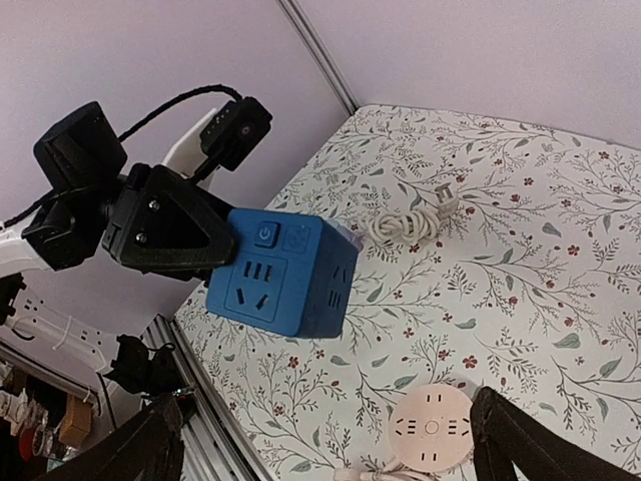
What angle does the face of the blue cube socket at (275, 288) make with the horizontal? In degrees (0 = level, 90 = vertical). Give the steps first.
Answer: Normal (right, down, forward): x=-0.35, y=-0.24, z=-0.91
Up: x=-0.49, y=-0.58, z=-0.65
Result: 26°
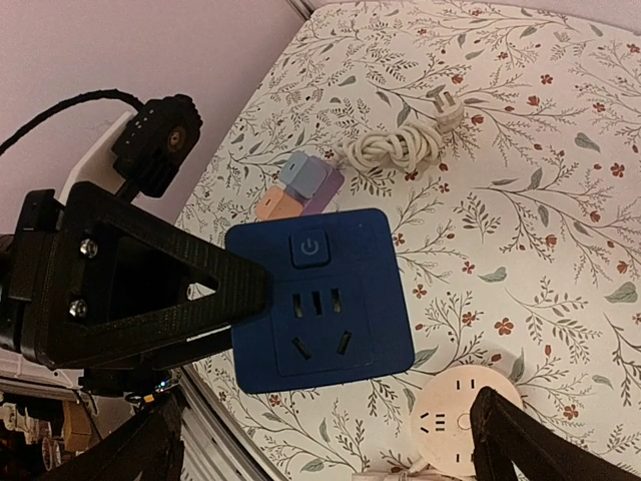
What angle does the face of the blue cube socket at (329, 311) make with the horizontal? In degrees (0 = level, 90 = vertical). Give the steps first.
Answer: Normal (right, down, forward): x=0.00, y=-0.32, z=-0.95
Up: x=-0.53, y=-0.31, z=-0.79
Result: 32°
